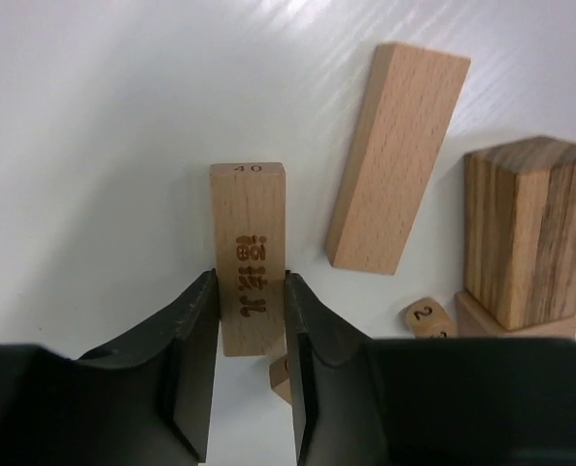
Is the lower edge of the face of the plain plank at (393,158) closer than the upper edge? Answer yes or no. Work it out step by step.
Normal (right, down, forward): x=0.08, y=0.38, z=-0.92
Result: No

